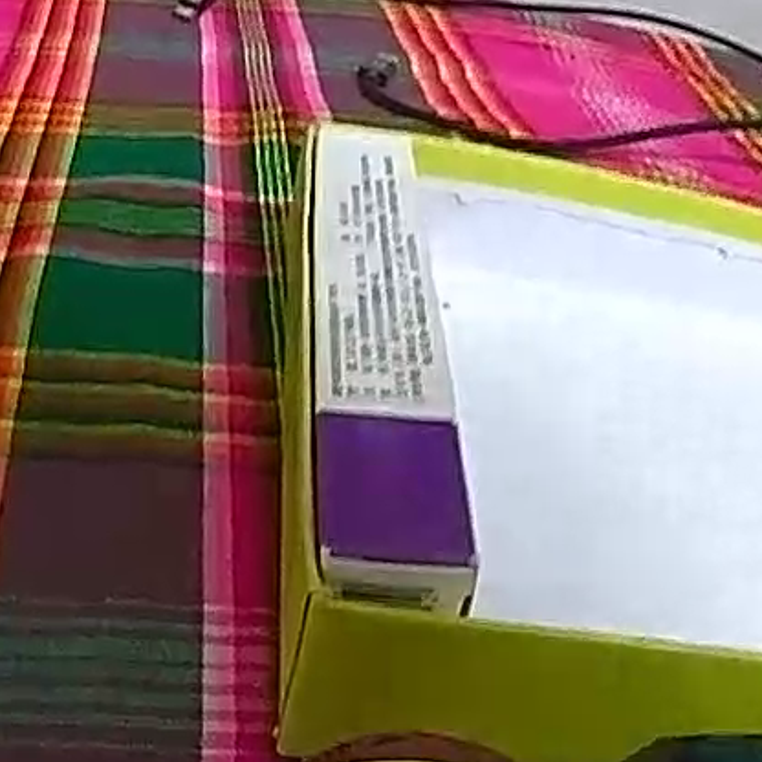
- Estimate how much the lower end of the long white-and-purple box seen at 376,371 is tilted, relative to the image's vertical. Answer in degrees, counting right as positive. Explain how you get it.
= Ends: lower 401,617; upper 352,126
Result: 6
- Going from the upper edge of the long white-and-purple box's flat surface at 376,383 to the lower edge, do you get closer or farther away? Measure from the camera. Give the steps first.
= Normal (right, down, forward): x=0.17, y=-0.79, z=-0.58
Result: Closer
